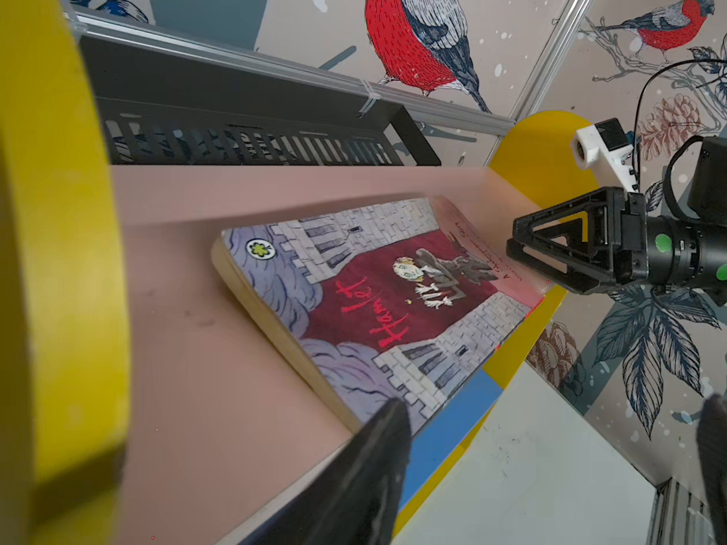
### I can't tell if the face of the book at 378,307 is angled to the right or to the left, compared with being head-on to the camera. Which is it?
to the right

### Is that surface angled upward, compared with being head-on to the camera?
yep

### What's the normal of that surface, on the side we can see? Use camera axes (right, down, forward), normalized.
(0.39, -0.68, -0.62)

